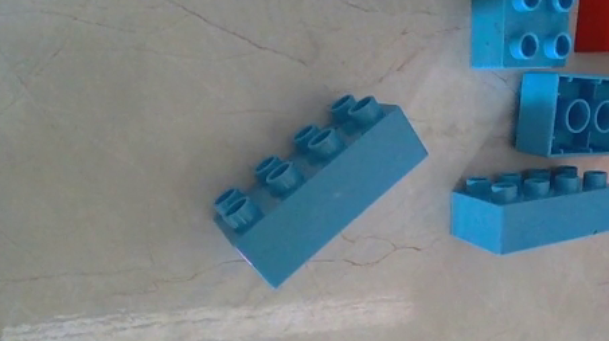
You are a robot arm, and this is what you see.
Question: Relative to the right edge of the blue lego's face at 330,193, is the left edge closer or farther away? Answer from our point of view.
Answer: closer

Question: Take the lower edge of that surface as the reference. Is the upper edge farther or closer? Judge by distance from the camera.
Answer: closer

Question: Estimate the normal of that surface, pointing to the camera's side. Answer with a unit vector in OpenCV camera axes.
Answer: [0.31, 0.13, -0.94]

